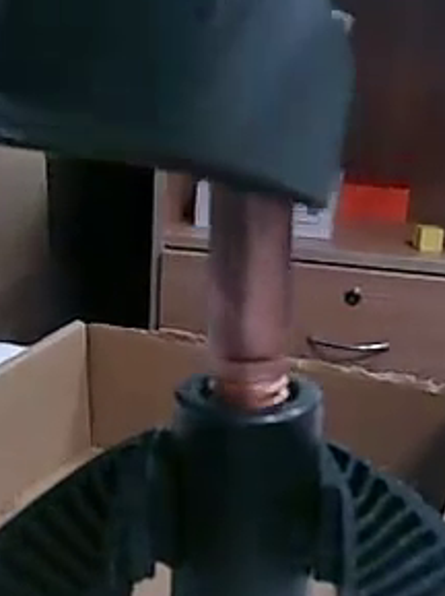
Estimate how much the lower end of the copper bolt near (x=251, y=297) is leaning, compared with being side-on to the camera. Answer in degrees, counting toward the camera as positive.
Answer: -6
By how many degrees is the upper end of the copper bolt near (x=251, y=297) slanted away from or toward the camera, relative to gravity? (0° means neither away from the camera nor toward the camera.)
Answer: 13 degrees away from the camera
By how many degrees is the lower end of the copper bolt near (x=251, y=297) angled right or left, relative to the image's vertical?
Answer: 2 degrees left
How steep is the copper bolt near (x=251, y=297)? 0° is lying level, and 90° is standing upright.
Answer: 77 degrees
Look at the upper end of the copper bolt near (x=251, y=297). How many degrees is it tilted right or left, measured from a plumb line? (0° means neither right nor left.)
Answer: 1 degree left
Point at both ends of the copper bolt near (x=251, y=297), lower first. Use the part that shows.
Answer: (x=248, y=409) and (x=254, y=185)
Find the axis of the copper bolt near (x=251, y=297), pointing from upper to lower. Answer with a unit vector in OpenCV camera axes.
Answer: [-0.03, 0.99, 0.10]
